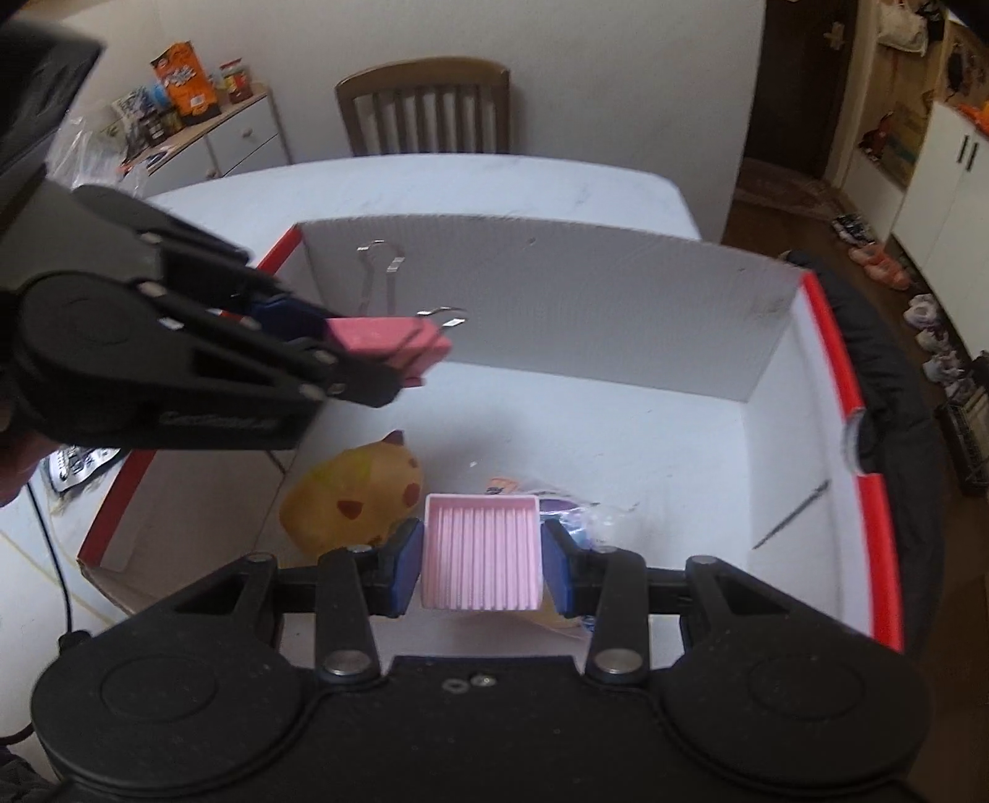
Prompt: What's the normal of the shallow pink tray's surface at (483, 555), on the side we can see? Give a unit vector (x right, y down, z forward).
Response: [0.06, -0.53, -0.84]

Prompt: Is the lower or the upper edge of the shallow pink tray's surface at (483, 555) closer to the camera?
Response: the lower edge

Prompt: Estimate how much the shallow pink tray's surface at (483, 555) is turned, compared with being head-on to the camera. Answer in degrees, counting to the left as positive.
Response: -2

